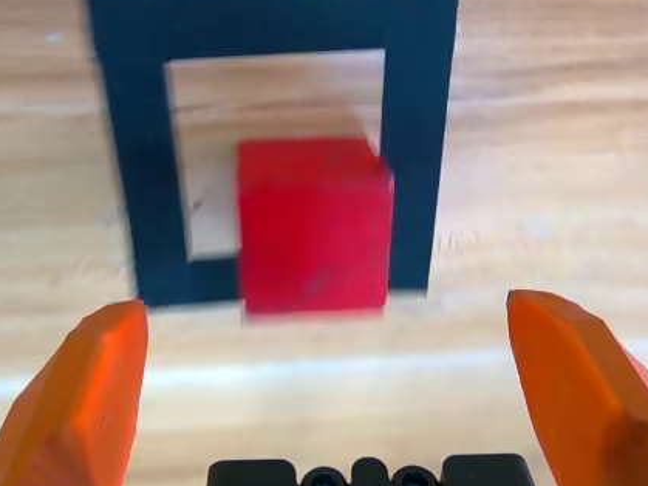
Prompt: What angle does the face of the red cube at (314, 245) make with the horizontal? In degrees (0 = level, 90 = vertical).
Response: 1 deg.

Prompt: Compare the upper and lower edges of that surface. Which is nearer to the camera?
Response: Upper.

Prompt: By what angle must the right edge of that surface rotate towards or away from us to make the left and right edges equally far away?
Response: Turn it 5 deg towards us.

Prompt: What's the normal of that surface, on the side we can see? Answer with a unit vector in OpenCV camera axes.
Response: [0.09, 0.43, -0.90]

